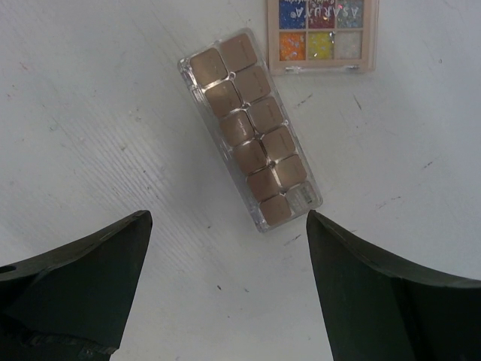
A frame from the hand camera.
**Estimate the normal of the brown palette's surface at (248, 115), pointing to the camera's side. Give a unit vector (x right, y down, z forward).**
(0.10, 0.22, -0.97)

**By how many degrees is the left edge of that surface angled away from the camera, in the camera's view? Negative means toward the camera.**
-7

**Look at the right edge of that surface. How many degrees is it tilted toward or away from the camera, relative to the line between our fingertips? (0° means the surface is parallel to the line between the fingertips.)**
away from the camera by 6 degrees

